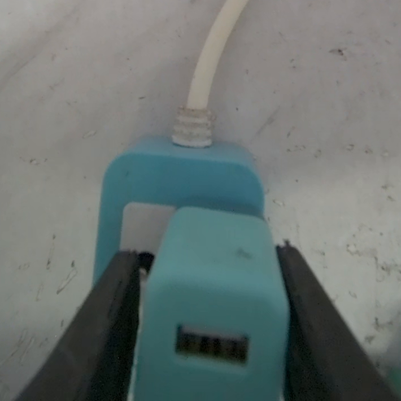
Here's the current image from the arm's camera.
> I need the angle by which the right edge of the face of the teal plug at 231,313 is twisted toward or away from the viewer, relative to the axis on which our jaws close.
4° toward
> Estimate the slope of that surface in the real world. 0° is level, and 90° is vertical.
2°
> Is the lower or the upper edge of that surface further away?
lower
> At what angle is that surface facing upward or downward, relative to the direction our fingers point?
30° up
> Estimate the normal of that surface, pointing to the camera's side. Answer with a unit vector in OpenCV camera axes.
x=-0.06, y=0.28, z=-0.96
